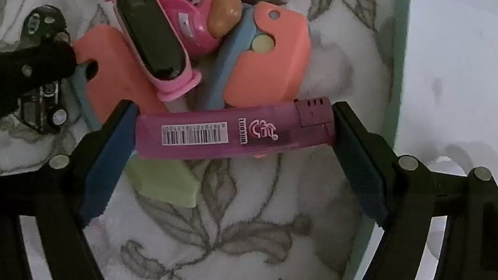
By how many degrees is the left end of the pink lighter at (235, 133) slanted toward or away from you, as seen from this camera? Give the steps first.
Ends: left (135, 138); right (334, 119)
Axis, right to left (right, down, forward): (-0.99, 0.10, 0.01)
Result: 4 degrees away
